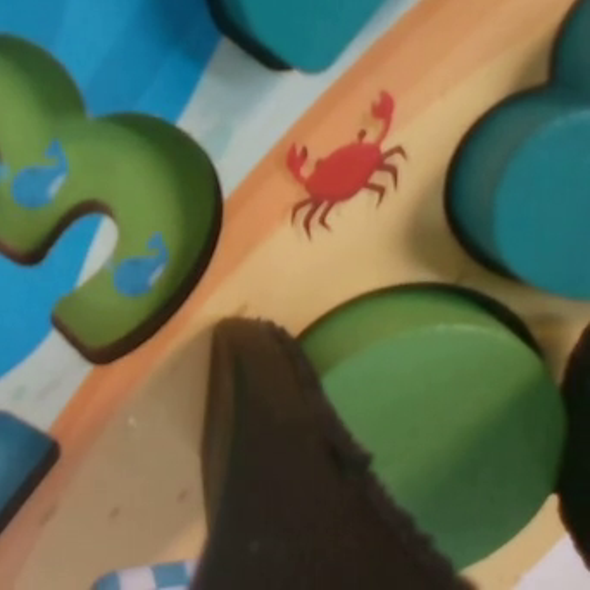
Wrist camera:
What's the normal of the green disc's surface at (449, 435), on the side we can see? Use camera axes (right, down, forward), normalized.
(0.25, 0.45, -0.85)

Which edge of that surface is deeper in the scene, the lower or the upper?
the lower edge

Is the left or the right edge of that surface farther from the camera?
the right edge

